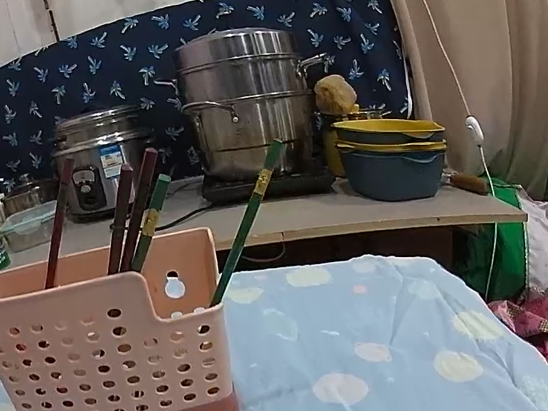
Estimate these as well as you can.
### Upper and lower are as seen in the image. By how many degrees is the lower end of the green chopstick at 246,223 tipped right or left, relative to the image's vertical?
21 degrees left

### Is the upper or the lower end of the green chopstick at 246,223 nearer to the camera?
upper

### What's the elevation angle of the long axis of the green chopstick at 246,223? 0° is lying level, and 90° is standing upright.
61 degrees

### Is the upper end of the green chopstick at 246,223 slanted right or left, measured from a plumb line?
right

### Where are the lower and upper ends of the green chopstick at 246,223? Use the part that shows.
213,307 and 278,139

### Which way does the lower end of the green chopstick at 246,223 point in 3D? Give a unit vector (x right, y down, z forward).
(-0.38, 0.92, 0.09)

